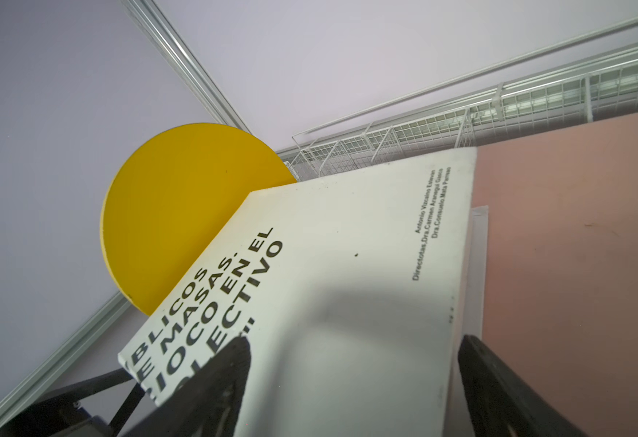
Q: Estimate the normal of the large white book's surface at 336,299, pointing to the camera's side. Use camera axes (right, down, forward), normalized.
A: x=-0.56, y=-0.61, z=-0.56
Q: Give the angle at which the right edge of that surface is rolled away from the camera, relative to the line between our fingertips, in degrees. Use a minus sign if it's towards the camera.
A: -29
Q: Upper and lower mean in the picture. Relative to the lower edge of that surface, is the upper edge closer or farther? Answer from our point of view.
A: Farther
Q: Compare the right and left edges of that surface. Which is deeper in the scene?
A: Left
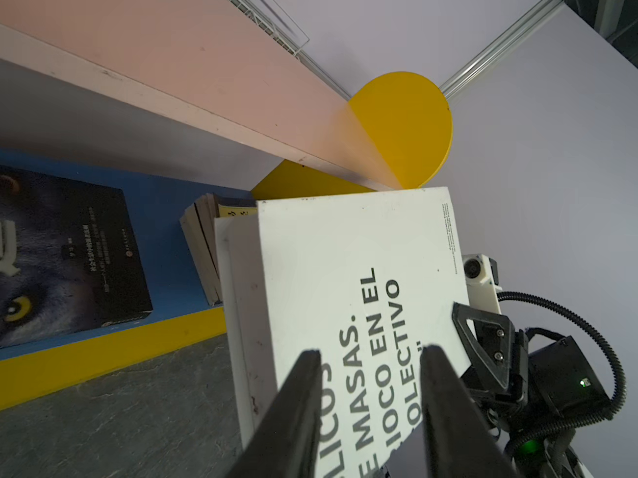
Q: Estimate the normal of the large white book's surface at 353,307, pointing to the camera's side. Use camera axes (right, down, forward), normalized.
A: x=0.64, y=-0.09, z=-0.77
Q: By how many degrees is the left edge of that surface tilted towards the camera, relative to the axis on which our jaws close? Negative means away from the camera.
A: 47
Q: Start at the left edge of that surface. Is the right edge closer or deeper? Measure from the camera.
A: Deeper
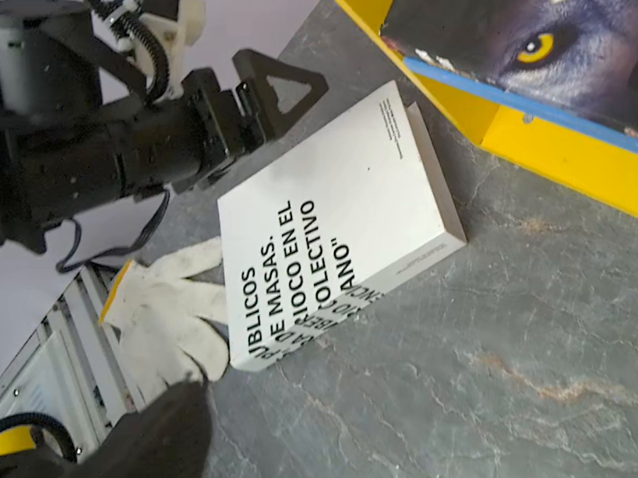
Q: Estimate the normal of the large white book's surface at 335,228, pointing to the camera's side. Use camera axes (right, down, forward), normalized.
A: x=-0.64, y=-0.27, z=-0.72
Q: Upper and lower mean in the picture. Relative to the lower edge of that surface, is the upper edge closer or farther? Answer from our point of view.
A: Farther
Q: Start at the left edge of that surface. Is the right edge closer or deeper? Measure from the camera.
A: Closer
